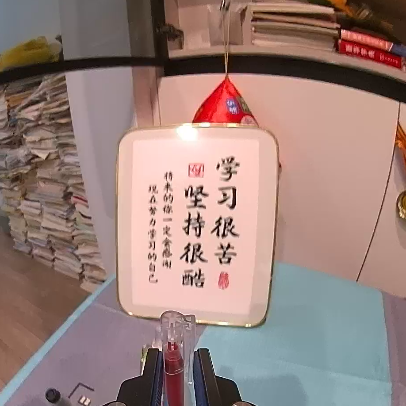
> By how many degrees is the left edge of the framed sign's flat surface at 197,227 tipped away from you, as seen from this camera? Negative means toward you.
8
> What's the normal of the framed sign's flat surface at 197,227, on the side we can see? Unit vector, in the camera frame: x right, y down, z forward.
(-0.11, -0.03, -0.99)
